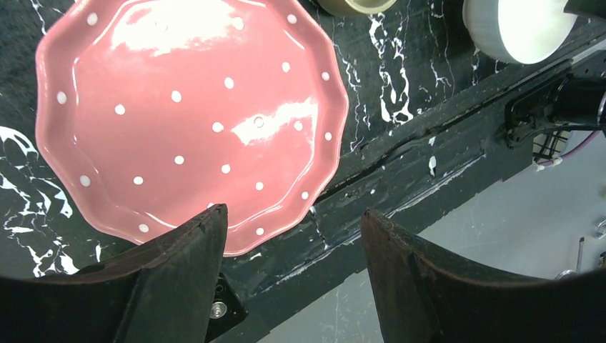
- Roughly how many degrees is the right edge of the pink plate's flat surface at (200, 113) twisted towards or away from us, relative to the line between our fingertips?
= away by 26 degrees
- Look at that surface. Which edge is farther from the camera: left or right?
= right
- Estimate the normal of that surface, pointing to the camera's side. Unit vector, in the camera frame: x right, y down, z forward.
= x=0.45, y=0.25, z=-0.86
